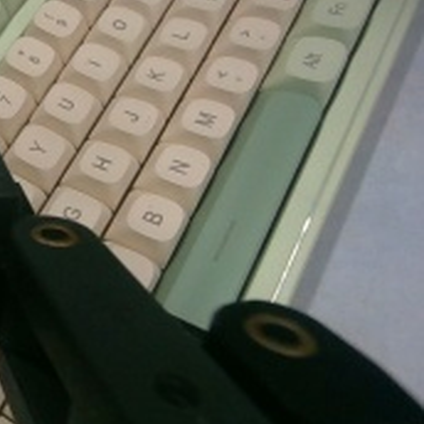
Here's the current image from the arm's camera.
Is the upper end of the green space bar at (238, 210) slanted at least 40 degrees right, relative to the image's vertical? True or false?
False.
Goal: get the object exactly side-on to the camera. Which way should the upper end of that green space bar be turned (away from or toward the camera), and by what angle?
Turn it 35 degrees toward the camera.
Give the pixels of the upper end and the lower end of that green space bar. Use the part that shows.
(296, 92) and (185, 318)
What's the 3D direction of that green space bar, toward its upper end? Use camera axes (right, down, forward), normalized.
(0.35, -0.77, 0.53)
